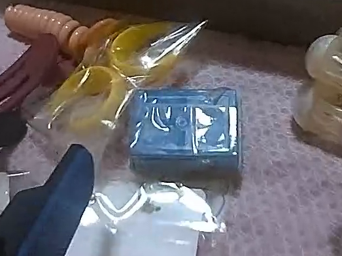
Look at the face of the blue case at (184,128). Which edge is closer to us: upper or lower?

Lower.

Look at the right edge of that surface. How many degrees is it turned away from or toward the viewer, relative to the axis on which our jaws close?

4 degrees toward.

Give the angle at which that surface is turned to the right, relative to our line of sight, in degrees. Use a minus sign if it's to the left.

-9

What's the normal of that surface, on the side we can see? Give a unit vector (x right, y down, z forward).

[-0.18, -0.36, -0.92]

